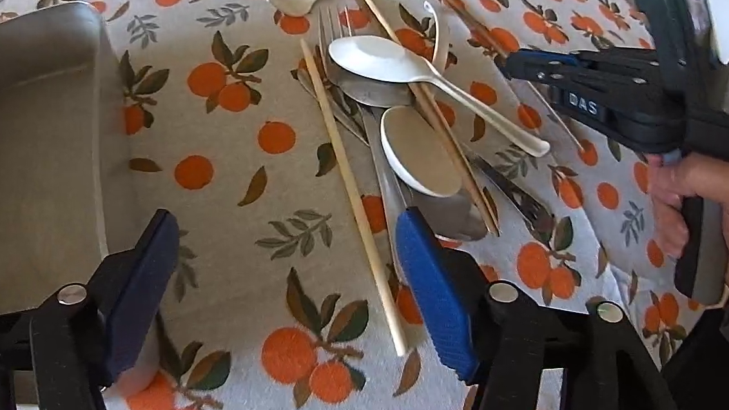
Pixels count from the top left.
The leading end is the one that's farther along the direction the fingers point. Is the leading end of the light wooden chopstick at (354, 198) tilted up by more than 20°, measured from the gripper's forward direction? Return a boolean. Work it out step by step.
Ends: upper (301, 39); lower (403, 356)
Axis, lower to upper (right, down, forward): x=-0.30, y=-0.90, z=0.30
Fingers: x=-0.19, y=-0.48, z=0.86
Result: True
